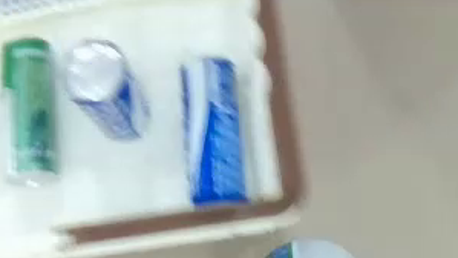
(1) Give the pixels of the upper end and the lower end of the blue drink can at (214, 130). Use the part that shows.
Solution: (207, 57) and (221, 202)
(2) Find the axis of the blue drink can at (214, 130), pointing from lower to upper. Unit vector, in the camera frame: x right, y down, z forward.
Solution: [-0.10, -0.98, 0.17]
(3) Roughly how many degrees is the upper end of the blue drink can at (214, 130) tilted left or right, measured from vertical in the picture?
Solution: 5° left
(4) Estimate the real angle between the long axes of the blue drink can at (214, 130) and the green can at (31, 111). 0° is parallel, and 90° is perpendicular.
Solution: 2°
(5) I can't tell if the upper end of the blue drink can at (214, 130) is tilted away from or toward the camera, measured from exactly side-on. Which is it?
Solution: Away from the camera
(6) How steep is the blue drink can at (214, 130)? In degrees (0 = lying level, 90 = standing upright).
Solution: 3°
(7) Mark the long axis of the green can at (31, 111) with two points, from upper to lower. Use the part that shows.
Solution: (28, 37) and (38, 185)
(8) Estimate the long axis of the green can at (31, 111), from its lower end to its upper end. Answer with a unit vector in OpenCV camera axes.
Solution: [-0.13, -0.97, 0.19]
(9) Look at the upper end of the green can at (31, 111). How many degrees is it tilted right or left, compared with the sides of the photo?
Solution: 4° left
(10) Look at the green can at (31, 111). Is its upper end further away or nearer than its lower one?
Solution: Further away
